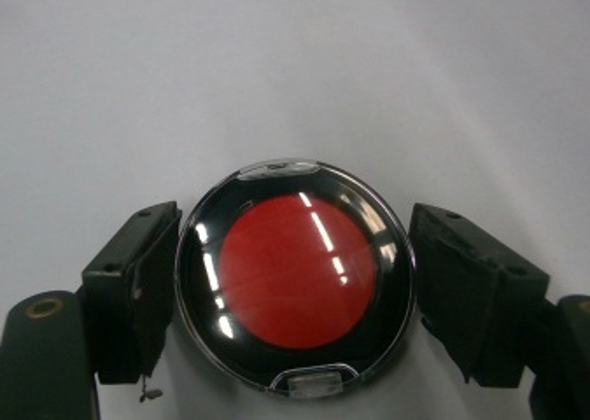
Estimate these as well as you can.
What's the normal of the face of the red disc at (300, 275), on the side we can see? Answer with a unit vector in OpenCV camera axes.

(0.08, -0.37, -0.92)

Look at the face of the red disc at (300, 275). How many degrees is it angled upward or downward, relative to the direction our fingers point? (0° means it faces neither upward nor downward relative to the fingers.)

up by 40°

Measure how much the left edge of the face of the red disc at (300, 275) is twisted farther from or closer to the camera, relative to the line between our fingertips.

farther by 1°

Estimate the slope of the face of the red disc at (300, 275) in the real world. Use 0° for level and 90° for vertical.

1°

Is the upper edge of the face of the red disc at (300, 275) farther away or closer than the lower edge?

farther away

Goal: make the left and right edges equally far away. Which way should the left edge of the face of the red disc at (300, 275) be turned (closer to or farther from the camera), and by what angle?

turn it farther from the camera by 6°

